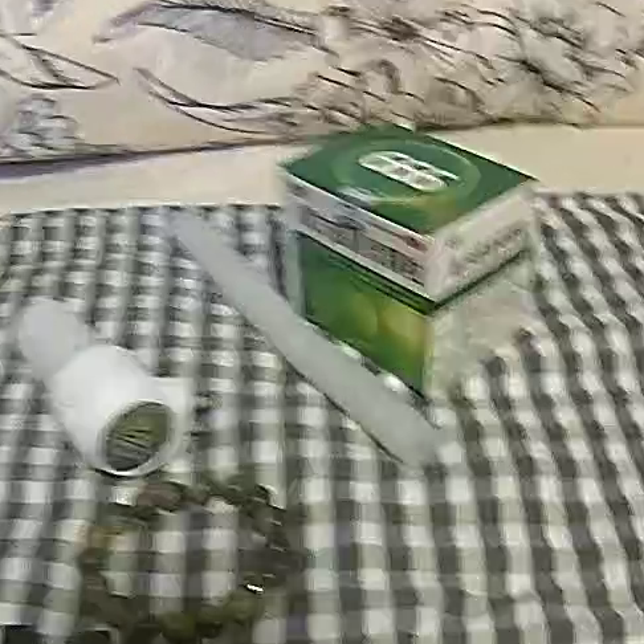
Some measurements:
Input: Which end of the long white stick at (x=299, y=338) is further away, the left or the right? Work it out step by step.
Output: Ends: left (x=169, y=220); right (x=424, y=461)
Axis, right to left (right, down, forward): [-0.57, -0.50, 0.66]
Result: left
